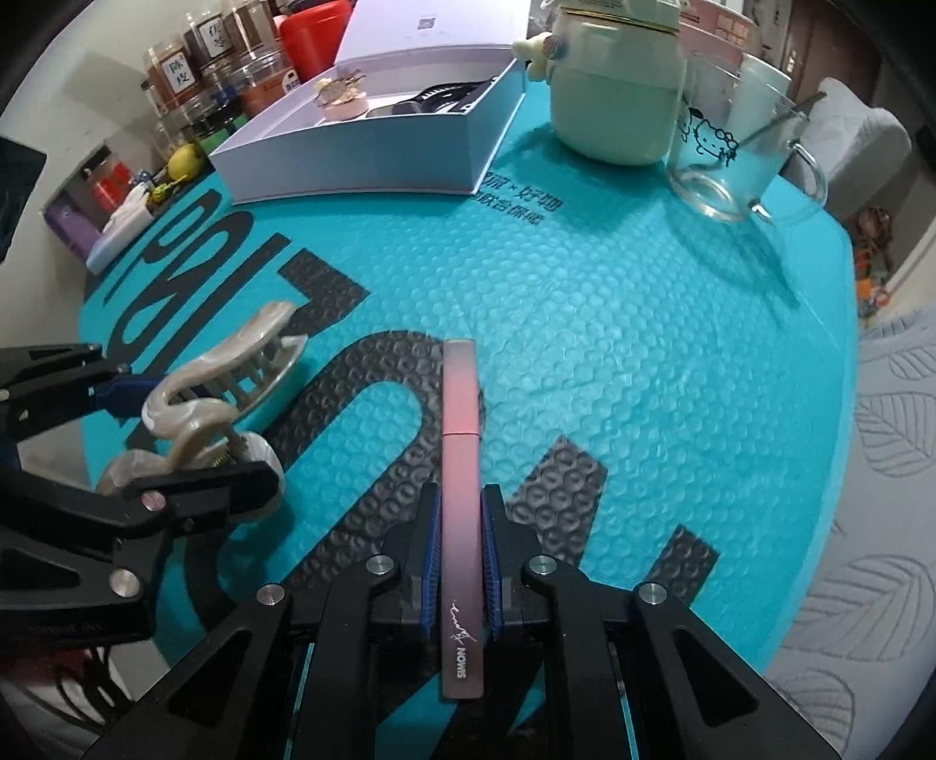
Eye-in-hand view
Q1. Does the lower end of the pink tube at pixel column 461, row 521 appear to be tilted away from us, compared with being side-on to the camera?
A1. Nope

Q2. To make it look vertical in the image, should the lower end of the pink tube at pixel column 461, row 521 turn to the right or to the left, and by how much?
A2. Turn it left by 2°

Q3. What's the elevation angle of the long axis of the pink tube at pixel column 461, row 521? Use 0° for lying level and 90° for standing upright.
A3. 2°

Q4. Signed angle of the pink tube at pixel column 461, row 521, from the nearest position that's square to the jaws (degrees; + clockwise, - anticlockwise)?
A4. -2

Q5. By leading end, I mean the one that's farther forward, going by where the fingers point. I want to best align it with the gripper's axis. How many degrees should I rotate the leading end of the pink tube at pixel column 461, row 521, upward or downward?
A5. Turn it down by 49°

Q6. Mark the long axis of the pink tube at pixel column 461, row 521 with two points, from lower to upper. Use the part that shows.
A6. column 466, row 700 and column 457, row 339

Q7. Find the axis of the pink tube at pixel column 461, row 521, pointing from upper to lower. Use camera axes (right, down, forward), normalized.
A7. x=0.03, y=0.87, z=-0.48

